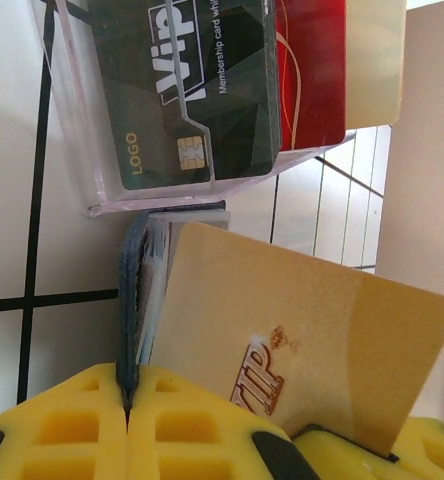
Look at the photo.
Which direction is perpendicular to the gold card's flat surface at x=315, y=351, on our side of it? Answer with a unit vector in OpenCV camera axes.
x=-0.25, y=0.05, z=-0.97
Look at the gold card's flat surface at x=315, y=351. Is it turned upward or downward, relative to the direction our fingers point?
Up
